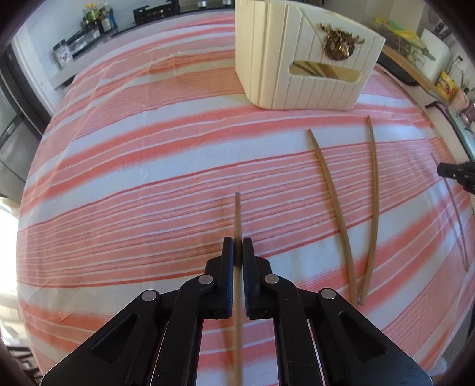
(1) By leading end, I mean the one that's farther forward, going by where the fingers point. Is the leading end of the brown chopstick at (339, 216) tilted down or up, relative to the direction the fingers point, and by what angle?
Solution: 51 degrees up.
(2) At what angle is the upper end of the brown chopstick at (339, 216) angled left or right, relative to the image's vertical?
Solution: 14 degrees left.
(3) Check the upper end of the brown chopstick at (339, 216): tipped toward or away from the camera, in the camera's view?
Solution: Away.
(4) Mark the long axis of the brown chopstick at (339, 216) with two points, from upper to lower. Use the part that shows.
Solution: (309, 129) and (354, 307)
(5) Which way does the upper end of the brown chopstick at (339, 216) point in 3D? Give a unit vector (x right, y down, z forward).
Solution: x=-0.11, y=-0.90, z=0.42
